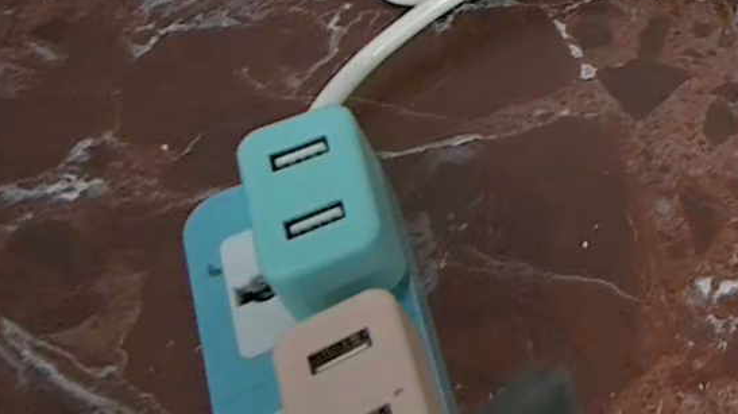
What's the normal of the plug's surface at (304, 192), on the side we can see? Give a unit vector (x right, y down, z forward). (-0.24, -0.36, -0.90)
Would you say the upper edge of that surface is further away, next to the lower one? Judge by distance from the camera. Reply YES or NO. YES
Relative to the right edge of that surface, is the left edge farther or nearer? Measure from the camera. Farther
